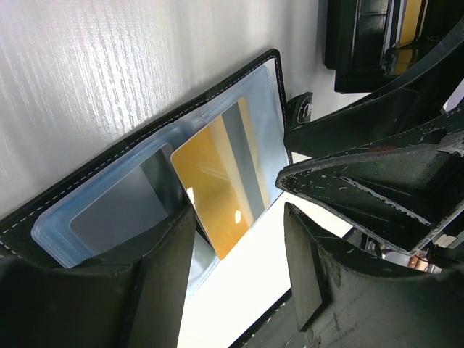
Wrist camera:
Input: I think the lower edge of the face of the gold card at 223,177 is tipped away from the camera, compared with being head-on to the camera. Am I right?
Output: Yes.
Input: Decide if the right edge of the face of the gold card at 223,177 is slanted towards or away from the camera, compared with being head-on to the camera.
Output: Away from the camera.
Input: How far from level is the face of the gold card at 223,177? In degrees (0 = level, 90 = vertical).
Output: 6 deg.
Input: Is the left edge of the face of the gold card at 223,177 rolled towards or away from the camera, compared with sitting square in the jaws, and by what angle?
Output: 50 deg towards the camera.
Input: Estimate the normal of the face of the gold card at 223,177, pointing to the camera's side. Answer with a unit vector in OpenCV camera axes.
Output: x=0.75, y=0.24, z=-0.62
